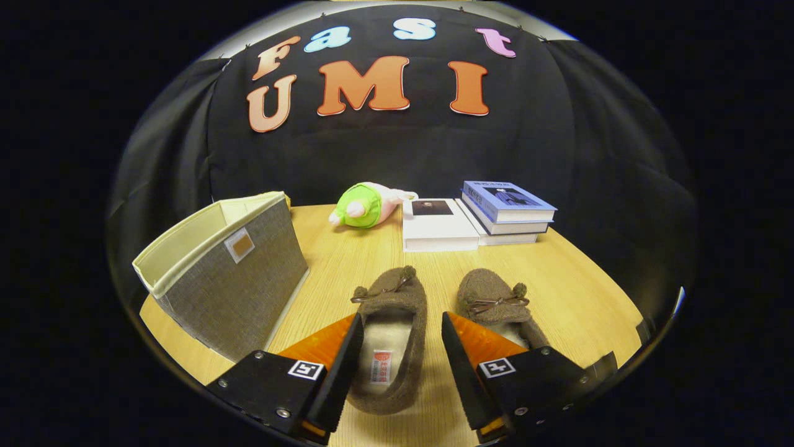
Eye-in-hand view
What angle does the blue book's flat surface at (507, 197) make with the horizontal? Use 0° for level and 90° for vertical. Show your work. Normal (right, down, forward): x=-0.07, y=-0.88, z=-0.47
Up: x=-0.07, y=-0.90, z=-0.43
Result: 3°
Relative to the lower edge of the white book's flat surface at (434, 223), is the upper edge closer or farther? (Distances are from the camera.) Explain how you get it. Normal (right, down, forward): x=-0.07, y=-0.89, z=-0.44
Result: farther
